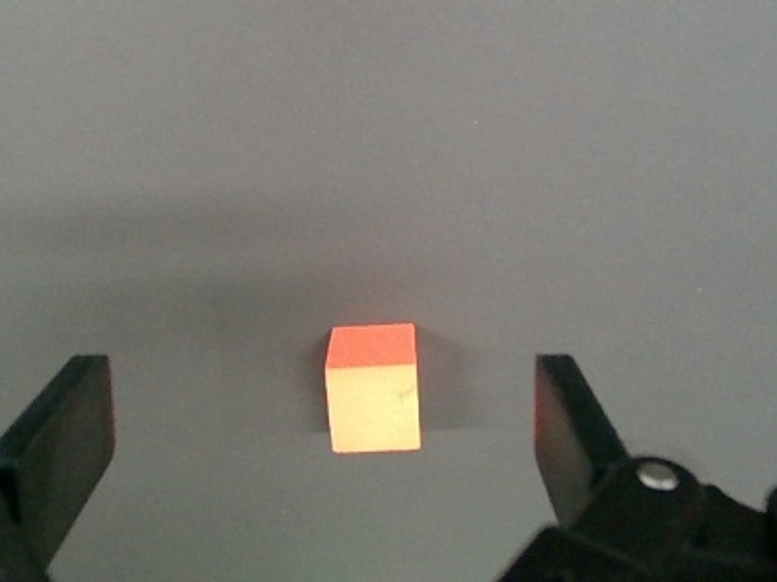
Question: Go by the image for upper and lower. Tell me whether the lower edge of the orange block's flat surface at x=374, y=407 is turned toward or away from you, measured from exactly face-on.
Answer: away

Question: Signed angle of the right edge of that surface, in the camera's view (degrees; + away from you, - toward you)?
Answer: -2

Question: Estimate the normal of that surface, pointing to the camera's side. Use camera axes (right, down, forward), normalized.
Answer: x=-0.01, y=0.40, z=-0.92

